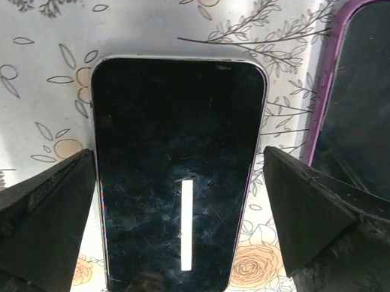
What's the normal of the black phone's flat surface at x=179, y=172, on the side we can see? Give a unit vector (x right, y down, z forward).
x=0.09, y=0.54, z=-0.84
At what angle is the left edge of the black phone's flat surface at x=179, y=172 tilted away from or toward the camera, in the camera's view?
Toward the camera by 3 degrees.
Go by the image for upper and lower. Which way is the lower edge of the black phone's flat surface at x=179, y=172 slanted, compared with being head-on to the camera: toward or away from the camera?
Away from the camera.
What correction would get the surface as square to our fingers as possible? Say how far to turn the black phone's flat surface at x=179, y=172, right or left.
Turn it left by 4 degrees.
